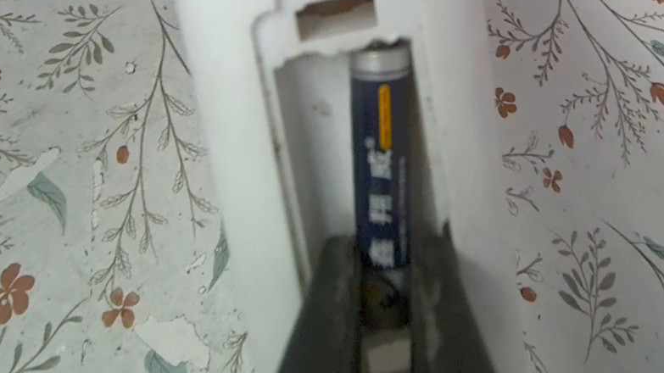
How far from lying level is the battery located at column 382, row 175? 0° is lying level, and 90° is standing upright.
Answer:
43 degrees
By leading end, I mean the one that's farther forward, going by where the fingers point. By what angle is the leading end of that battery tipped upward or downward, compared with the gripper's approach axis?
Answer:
Upward by 71 degrees
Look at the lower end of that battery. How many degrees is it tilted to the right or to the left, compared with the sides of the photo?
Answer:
To the right by 1 degree
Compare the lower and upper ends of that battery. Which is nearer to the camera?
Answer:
The upper end
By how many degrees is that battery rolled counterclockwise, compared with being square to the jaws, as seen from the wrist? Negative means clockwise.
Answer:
1
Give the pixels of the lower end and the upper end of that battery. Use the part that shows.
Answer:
column 386, row 328 and column 379, row 44
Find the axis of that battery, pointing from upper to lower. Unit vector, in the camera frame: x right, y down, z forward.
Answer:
(0.05, 0.88, 0.48)
